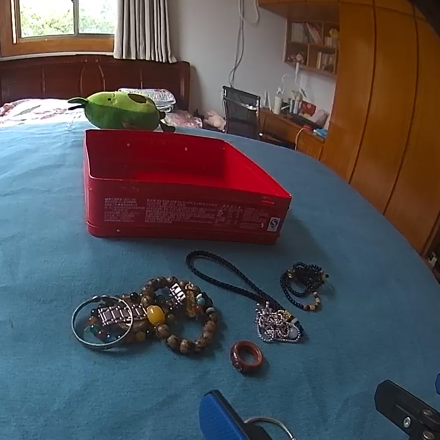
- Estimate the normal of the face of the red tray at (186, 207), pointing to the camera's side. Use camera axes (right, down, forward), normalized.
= (0.36, 0.48, -0.80)
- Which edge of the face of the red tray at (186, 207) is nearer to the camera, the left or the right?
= Left
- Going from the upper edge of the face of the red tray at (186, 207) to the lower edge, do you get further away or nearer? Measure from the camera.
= Further away
